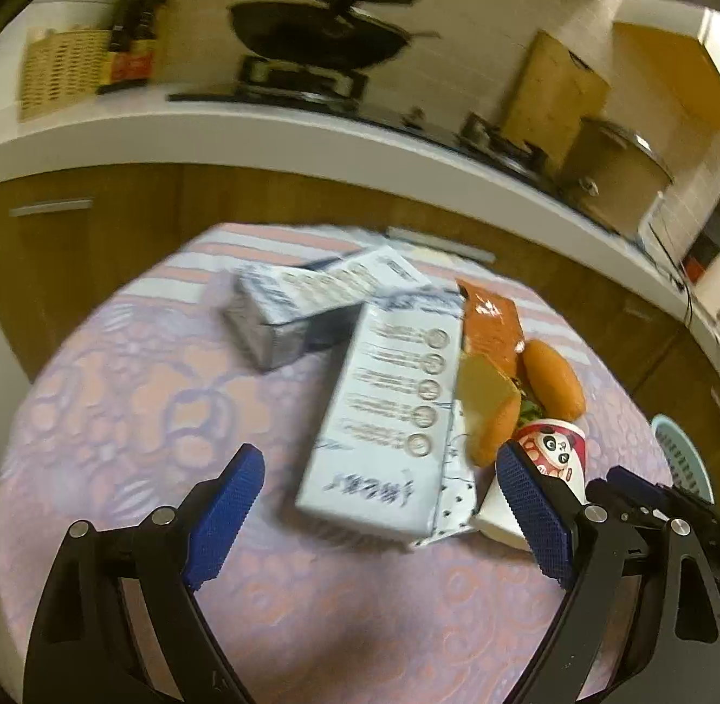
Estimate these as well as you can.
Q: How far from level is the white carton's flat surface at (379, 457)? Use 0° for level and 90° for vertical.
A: 16°
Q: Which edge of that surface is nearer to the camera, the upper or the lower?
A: lower
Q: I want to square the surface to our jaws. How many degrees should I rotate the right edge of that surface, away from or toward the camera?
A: turn it 4° toward the camera
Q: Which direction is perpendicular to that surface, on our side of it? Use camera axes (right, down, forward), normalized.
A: (0.03, -0.66, -0.75)
